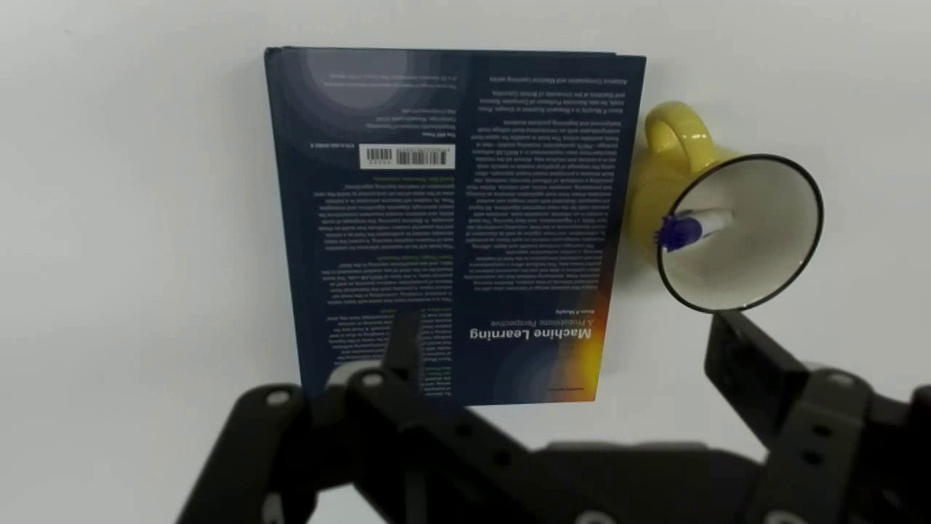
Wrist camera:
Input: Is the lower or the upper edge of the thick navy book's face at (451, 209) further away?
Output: lower
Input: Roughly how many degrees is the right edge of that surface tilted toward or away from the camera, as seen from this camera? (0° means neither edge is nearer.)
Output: away by 4 degrees
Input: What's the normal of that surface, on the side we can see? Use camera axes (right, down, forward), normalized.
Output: [0.09, 0.39, -0.92]
